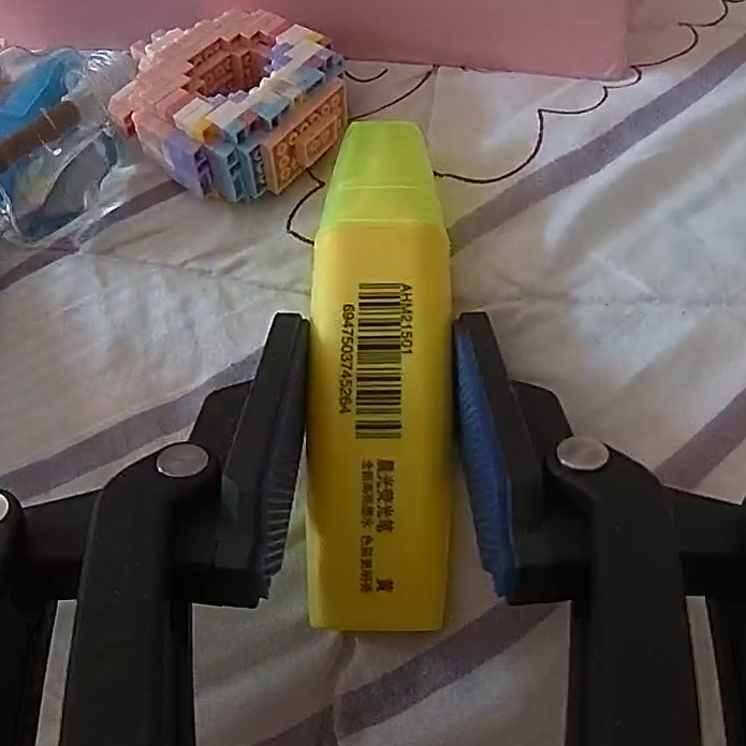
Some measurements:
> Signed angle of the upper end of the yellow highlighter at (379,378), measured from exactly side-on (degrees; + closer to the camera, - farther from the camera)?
-16
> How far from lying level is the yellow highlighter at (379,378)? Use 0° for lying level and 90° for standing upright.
10°.
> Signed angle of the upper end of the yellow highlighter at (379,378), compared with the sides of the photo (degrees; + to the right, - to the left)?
2
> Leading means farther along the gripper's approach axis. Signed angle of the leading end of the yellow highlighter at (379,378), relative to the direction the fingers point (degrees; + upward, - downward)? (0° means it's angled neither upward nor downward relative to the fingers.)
43
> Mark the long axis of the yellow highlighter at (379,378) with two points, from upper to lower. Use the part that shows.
(388,122) and (370,631)
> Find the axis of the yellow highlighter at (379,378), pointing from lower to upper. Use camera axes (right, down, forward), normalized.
[0.04, -0.97, 0.25]
